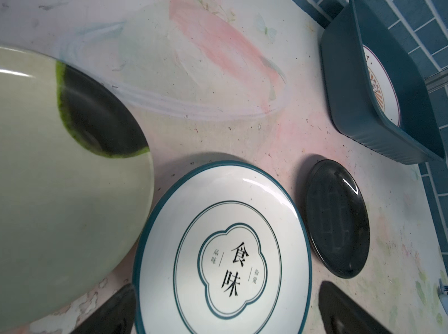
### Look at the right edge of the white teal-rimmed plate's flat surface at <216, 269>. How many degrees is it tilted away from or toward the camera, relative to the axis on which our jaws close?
Away by 30 degrees.

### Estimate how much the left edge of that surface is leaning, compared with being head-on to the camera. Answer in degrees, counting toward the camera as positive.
28

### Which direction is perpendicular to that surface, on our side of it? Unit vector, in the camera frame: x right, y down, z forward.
x=0.50, y=-0.28, z=-0.82

